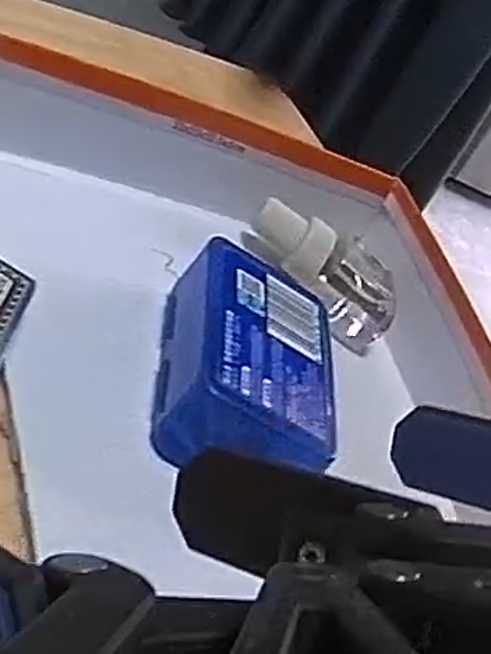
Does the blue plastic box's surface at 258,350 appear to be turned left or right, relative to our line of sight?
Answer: right
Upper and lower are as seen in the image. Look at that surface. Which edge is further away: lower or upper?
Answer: upper
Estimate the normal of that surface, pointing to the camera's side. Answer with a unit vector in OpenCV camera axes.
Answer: [0.55, -0.66, -0.51]
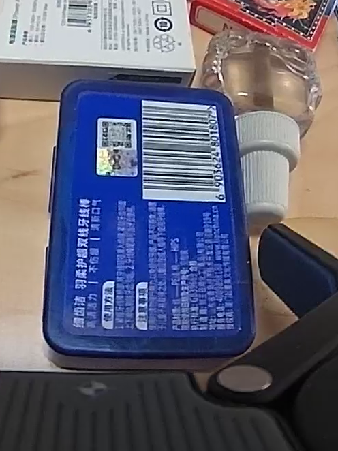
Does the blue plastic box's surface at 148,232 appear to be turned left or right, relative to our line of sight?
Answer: right
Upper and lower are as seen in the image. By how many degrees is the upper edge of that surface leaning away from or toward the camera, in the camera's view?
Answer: away by 21°
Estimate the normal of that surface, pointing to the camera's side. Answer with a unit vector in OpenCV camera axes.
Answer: [0.18, -0.37, -0.91]
